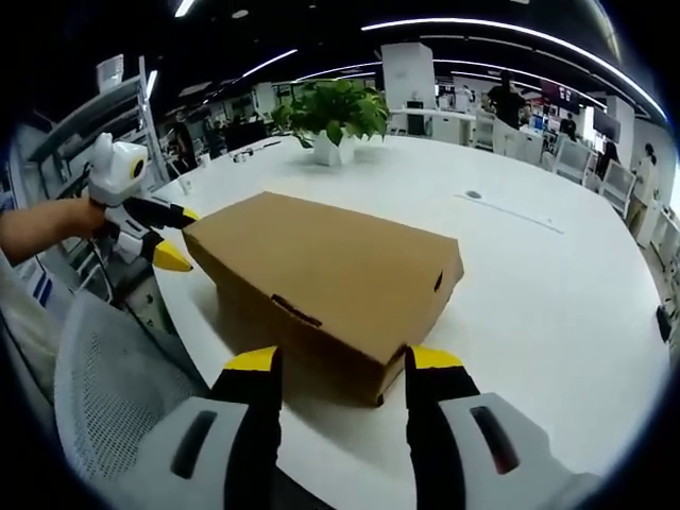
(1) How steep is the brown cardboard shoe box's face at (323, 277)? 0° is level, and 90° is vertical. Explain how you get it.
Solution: Normal (right, down, forward): (-0.07, -0.79, -0.60)
Up: (-0.12, -0.76, -0.64)
Result: 4 degrees.
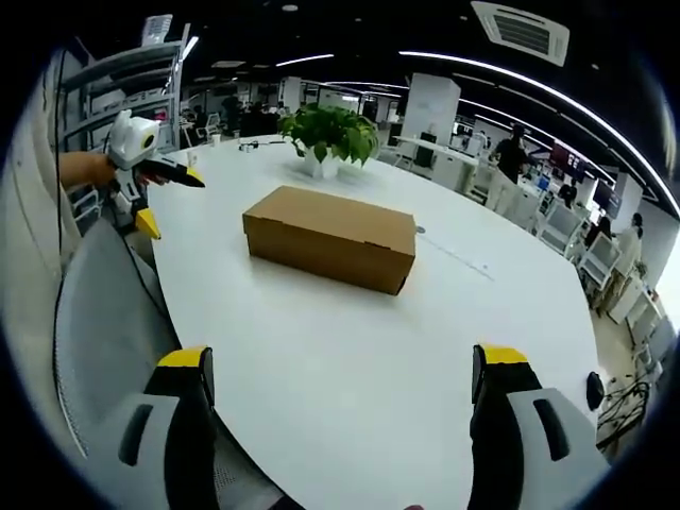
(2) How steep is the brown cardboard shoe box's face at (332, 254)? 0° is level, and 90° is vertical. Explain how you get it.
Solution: Normal (right, down, forward): (-0.26, 0.58, -0.77)
Up: (0.13, -0.79, -0.60)
Result: 89 degrees.
